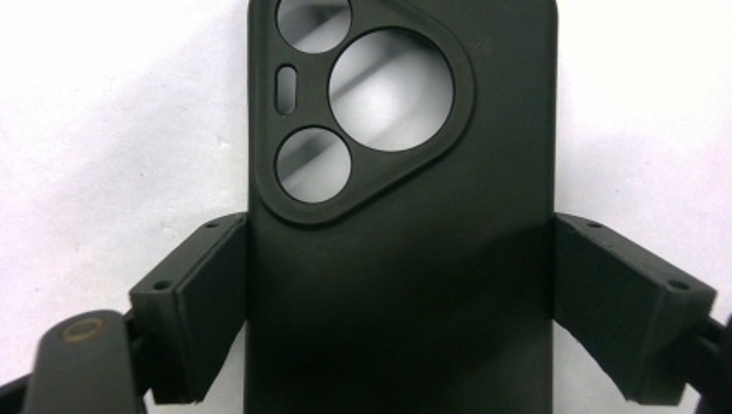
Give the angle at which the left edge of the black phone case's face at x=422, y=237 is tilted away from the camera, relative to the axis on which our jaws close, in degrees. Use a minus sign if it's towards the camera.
1
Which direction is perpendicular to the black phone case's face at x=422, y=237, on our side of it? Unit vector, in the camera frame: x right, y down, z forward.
(-0.02, 0.03, -1.00)
